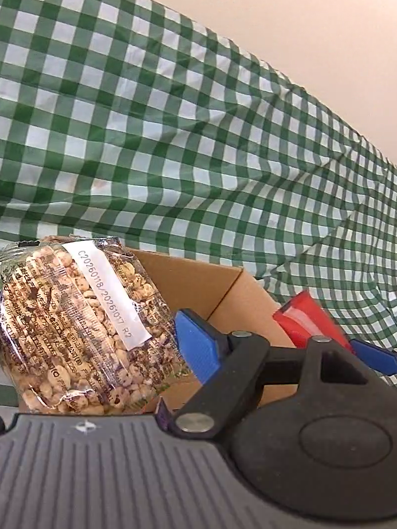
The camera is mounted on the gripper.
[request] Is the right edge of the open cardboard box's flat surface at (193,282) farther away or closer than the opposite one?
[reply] farther away
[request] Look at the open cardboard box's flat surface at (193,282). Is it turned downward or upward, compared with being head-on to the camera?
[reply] downward
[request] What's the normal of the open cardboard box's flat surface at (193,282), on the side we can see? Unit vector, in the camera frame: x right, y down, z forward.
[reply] x=0.48, y=0.59, z=-0.65
